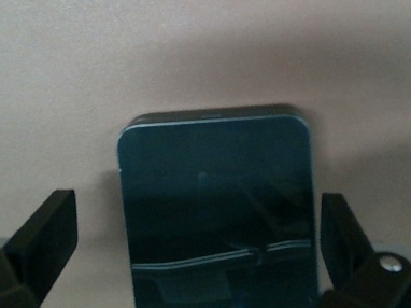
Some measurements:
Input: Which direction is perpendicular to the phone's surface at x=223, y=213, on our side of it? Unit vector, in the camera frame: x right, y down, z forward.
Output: (-0.10, 0.29, -0.95)
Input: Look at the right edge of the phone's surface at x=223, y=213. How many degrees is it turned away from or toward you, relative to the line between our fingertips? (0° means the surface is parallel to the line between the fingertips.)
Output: toward me by 3°
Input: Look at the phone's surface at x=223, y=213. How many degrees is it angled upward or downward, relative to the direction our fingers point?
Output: upward by 3°
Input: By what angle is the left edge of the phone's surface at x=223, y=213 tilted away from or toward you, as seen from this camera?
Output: away from me by 4°
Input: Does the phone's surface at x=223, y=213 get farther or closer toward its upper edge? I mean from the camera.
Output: closer
